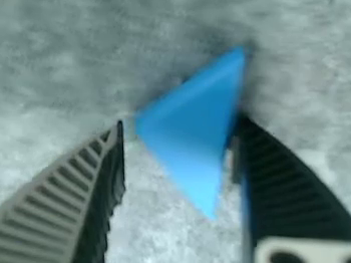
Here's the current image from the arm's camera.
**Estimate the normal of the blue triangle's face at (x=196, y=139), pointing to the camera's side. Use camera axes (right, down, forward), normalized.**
(-0.13, 0.49, -0.86)

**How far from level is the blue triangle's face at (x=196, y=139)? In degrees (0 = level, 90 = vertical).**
10 deg

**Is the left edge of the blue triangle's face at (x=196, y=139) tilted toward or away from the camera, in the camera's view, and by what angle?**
away from the camera by 6 deg

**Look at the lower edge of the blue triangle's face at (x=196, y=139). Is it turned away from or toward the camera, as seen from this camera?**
away from the camera

